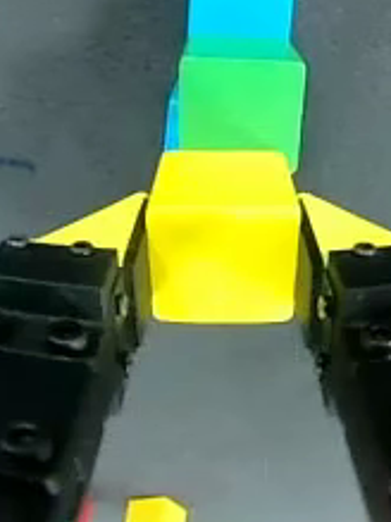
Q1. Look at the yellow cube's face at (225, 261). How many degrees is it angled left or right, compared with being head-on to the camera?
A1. 2 degrees left.

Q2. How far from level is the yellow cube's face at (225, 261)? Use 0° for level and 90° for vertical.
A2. 2 degrees.

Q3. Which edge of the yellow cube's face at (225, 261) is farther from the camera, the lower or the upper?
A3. The lower edge.

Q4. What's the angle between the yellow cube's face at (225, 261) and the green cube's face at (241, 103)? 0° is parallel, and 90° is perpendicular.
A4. 2 degrees.

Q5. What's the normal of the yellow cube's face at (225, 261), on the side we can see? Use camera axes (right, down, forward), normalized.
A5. [-0.08, 0.55, -0.83]

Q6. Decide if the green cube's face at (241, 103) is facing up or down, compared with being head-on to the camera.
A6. Down.

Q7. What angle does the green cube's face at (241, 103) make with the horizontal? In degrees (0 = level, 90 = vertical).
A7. 1 degree.

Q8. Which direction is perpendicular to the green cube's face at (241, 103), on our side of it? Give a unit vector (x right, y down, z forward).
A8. [-0.05, 0.57, -0.82]

